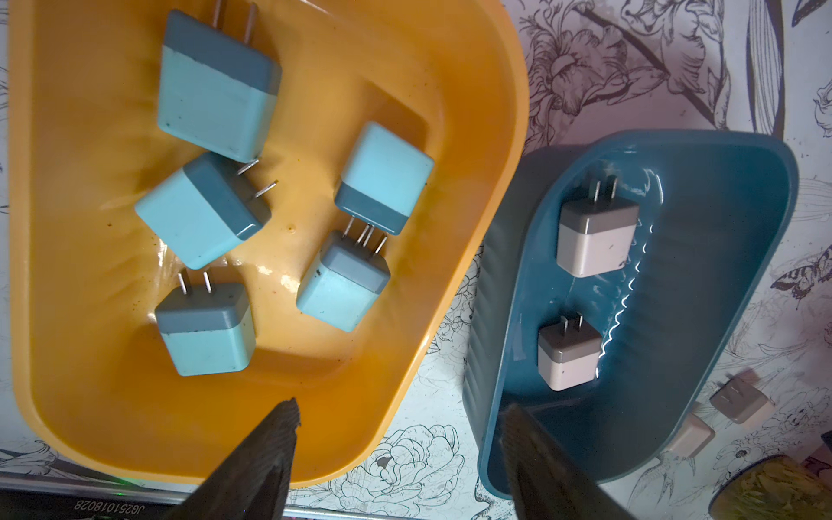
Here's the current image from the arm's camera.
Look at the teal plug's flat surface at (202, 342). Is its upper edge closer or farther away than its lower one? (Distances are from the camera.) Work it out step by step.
Normal (right, down, forward): (0.23, 0.43, -0.87)
Result: Closer.
